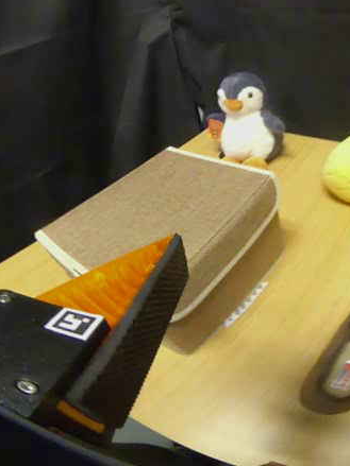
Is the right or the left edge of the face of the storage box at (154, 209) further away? the left edge
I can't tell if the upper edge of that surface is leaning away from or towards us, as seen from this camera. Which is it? away from us
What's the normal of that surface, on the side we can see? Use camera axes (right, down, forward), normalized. x=-0.26, y=-0.67, z=-0.70
